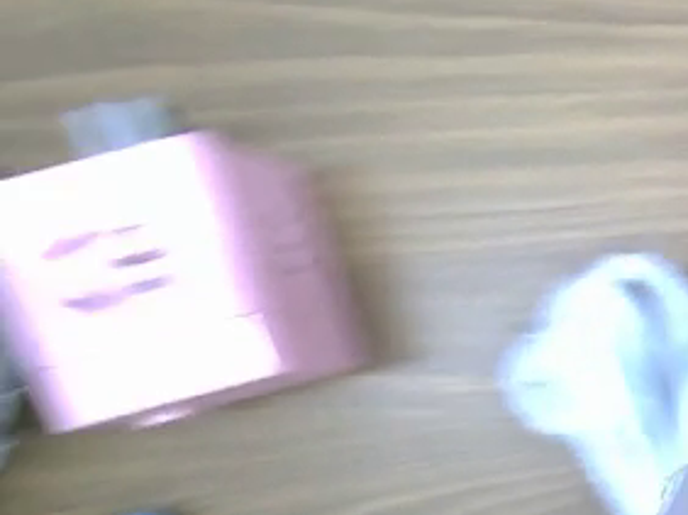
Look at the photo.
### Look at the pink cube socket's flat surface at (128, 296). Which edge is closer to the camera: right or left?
Right

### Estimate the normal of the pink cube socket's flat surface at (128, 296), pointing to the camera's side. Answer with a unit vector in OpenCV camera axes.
x=-0.31, y=-0.06, z=-0.95

